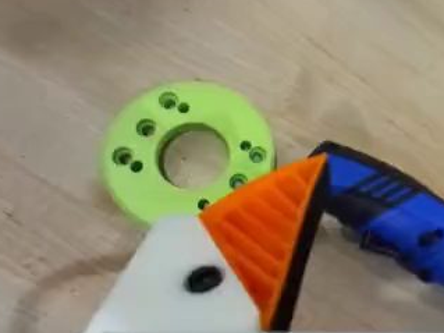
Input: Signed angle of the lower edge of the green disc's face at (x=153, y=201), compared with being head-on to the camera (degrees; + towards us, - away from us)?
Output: 5
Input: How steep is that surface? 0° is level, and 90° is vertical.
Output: 0°
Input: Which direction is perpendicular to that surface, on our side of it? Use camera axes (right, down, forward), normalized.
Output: (0.00, -0.15, -0.99)
